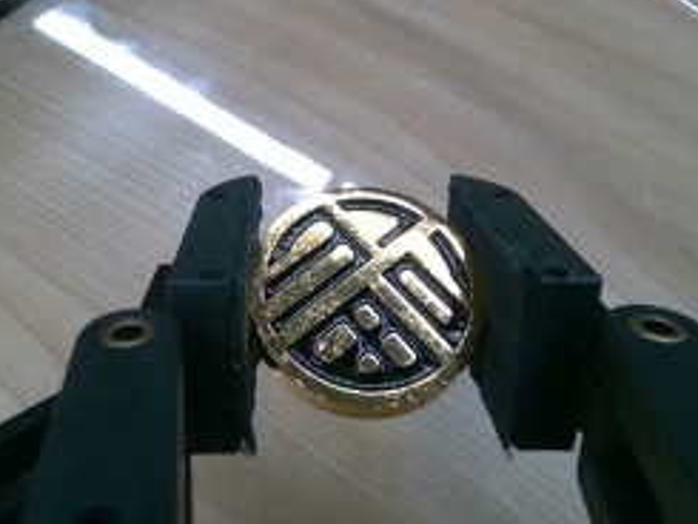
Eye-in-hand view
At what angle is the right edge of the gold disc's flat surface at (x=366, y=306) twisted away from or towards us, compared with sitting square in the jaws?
towards by 2 degrees
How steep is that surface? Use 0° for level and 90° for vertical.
6 degrees
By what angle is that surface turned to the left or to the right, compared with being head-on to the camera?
right by 4 degrees
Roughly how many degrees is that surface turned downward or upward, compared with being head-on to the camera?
up by 17 degrees
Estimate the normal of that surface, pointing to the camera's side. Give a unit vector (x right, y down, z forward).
[0.04, -0.35, -0.94]
